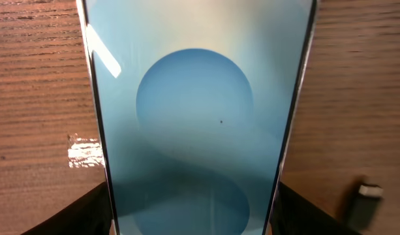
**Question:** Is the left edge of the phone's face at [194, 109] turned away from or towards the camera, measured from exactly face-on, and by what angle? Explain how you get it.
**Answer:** Normal (right, down, forward): x=0.07, y=0.34, z=-0.94
Result: 3° towards the camera

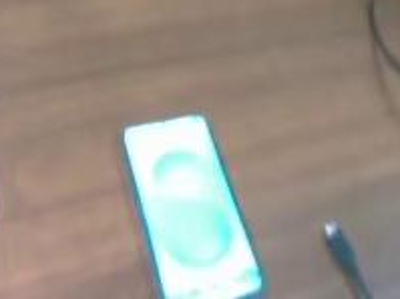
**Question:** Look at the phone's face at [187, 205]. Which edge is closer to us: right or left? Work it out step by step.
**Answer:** Normal (right, down, forward): x=0.21, y=-0.50, z=-0.84
Result: the left edge

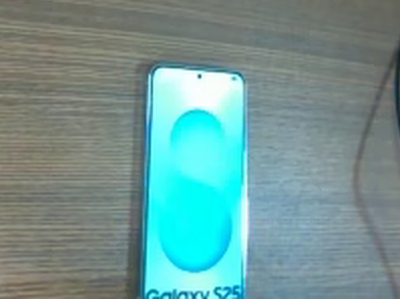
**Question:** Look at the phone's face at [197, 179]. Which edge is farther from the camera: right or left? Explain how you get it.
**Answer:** Normal (right, down, forward): x=0.49, y=0.04, z=-0.87
Result: the right edge

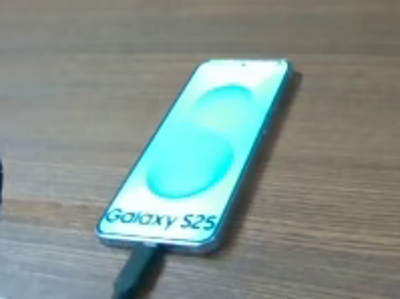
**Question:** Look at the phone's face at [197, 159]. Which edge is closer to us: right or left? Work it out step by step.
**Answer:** Normal (right, down, forward): x=-0.29, y=-0.73, z=-0.62
Result: the right edge

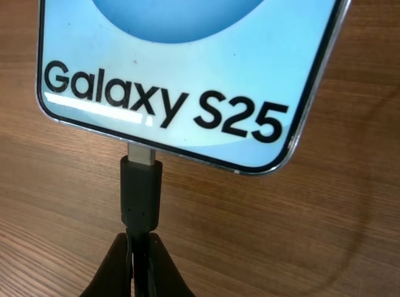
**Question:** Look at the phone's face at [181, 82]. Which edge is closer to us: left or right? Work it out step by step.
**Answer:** Normal (right, down, forward): x=-0.09, y=0.19, z=-0.98
Result: the right edge

